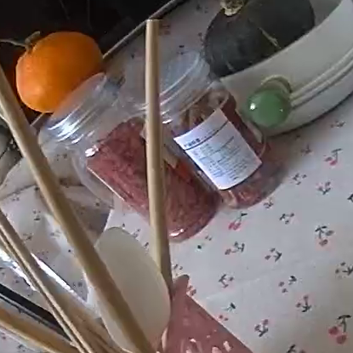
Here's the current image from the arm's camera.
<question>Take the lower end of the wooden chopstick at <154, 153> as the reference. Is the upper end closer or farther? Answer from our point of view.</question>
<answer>closer</answer>
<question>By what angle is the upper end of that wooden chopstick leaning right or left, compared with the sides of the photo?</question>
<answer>left by 3°</answer>
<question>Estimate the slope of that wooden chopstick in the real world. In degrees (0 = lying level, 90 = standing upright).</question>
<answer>50°</answer>
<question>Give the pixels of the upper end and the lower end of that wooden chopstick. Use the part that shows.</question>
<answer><152, 18> and <164, 289></answer>
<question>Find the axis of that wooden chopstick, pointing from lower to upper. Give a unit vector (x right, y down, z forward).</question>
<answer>x=-0.06, y=-0.98, z=-0.18</answer>
